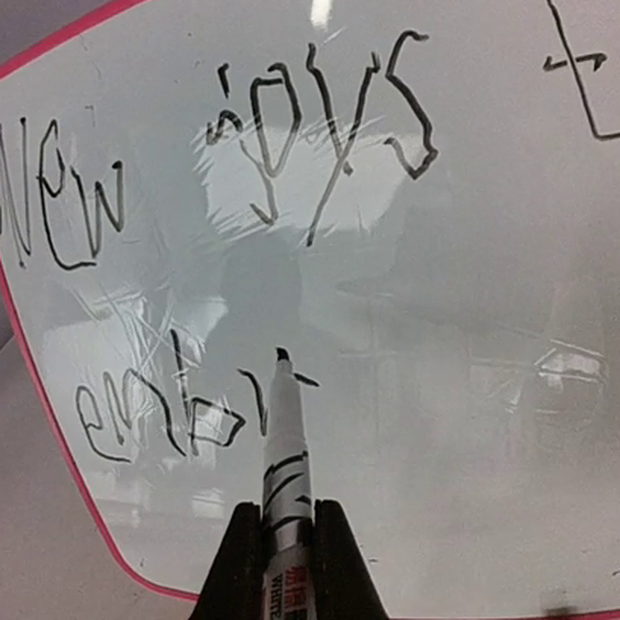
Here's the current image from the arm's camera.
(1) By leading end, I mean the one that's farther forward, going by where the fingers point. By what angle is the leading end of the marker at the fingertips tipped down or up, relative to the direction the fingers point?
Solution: 10 degrees down
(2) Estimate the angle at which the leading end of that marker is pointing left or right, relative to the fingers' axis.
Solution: 0 degrees
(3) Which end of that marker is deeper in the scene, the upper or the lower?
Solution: the upper end
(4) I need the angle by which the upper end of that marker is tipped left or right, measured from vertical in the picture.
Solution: 0 degrees
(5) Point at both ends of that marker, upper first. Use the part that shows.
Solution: 285,347 and 286,619
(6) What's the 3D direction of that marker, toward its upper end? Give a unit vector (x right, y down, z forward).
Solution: [-0.04, -0.38, 0.93]
